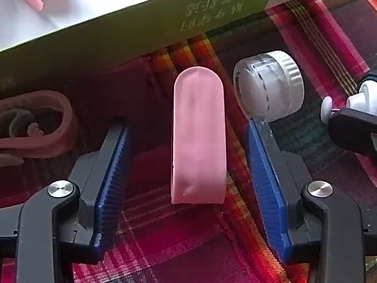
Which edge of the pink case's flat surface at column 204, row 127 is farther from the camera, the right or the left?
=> right
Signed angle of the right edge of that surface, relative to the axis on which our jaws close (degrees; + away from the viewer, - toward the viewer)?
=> 6
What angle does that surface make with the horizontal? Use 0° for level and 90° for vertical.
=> 6°
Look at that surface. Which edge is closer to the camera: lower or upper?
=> lower
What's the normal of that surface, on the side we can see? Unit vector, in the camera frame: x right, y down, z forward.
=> x=0.12, y=-0.20, z=-0.97
